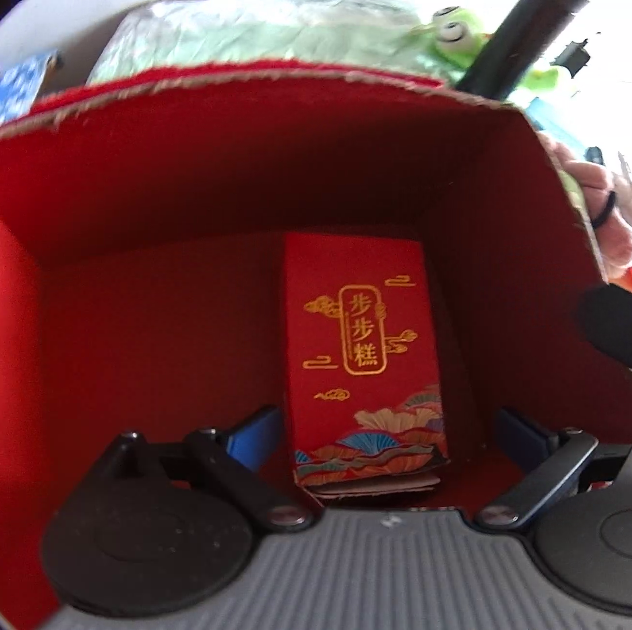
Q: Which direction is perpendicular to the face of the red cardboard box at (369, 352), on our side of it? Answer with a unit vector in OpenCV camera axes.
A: (0.14, -0.24, -0.96)
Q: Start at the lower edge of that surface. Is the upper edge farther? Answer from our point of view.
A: Yep
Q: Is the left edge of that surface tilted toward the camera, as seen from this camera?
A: Yep
